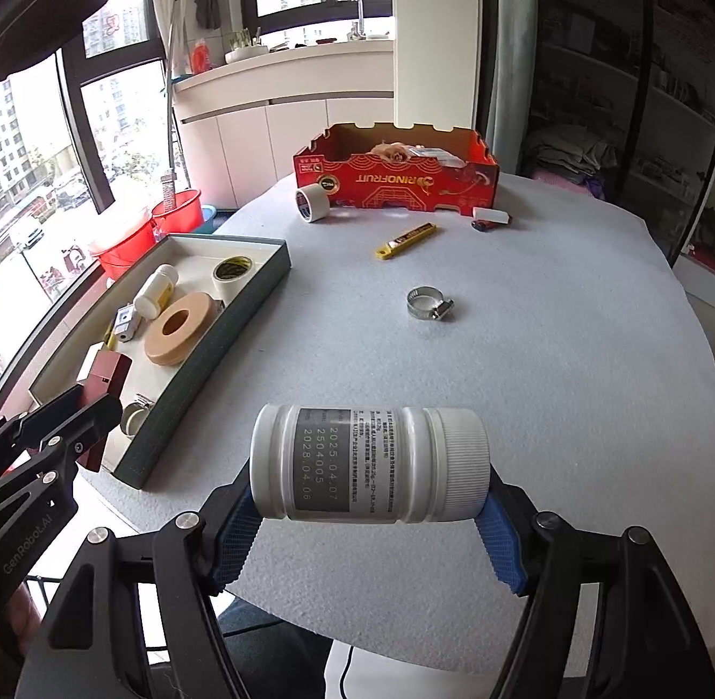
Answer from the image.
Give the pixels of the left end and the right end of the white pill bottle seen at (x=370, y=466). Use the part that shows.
(x=250, y=460) and (x=489, y=463)
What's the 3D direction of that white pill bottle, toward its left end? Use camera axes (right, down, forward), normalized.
[-1.00, -0.03, -0.01]
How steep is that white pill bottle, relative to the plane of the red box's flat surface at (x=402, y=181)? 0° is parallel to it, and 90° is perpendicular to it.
8 degrees
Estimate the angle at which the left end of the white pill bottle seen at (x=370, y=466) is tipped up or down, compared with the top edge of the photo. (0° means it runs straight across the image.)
1 degree up
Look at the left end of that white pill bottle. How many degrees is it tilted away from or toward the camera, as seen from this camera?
4 degrees toward the camera
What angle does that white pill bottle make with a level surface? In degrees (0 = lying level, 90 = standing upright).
5 degrees
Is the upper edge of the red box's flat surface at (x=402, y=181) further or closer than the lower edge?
closer
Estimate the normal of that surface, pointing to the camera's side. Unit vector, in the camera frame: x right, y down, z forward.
[-0.16, 0.78, -0.61]
